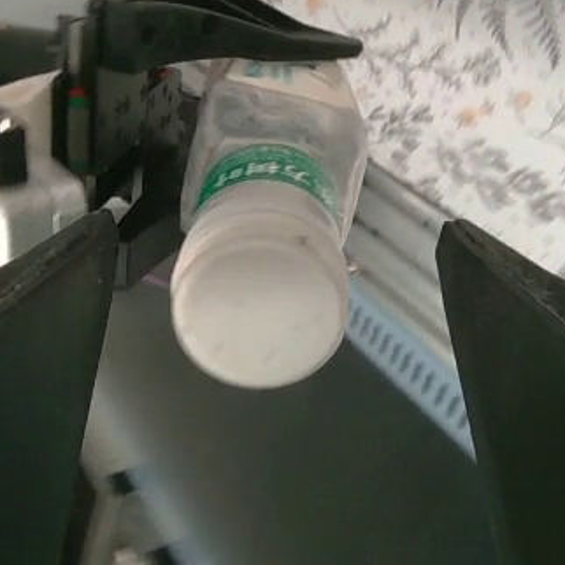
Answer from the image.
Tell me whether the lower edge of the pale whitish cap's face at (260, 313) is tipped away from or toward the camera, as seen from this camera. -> away
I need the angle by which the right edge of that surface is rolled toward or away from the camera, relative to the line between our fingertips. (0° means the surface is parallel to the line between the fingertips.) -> 1° toward
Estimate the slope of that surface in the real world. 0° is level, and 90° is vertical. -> 51°
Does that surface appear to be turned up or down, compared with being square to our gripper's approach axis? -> up
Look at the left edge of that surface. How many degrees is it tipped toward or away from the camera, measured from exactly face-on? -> 3° away
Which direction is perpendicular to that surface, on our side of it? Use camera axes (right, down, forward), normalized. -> (-0.02, 0.47, -0.88)
